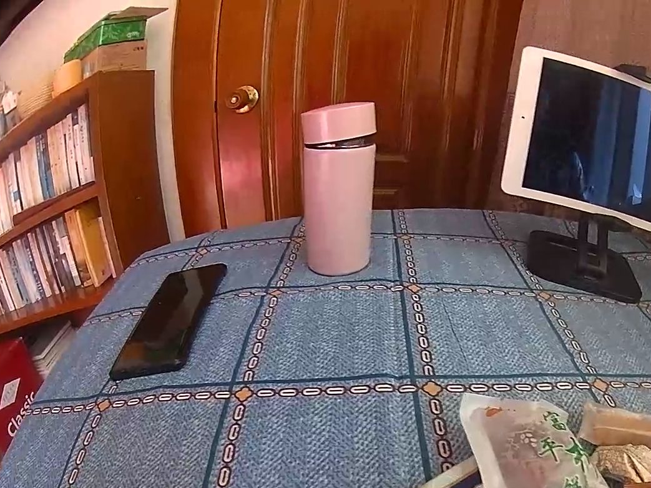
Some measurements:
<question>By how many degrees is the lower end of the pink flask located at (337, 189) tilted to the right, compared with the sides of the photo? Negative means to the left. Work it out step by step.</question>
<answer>Ends: lower (344, 275); upper (333, 103)
Result: 4</answer>
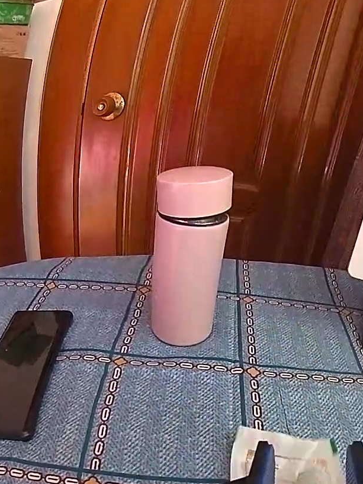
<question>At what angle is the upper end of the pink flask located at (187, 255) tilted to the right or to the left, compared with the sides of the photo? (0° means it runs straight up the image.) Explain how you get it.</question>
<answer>Ends: upper (196, 165); lower (182, 345)
Result: 5° right</answer>
